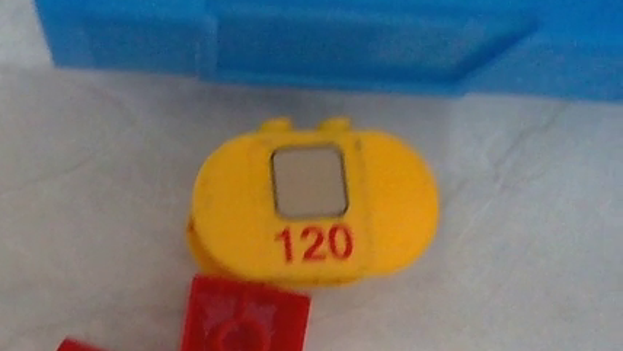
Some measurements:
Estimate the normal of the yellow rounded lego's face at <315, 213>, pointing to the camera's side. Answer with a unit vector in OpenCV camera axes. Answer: x=0.26, y=-0.25, z=-0.93
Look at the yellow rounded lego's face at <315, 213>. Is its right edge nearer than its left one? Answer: no
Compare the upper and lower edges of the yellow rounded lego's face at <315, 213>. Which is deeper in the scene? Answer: upper
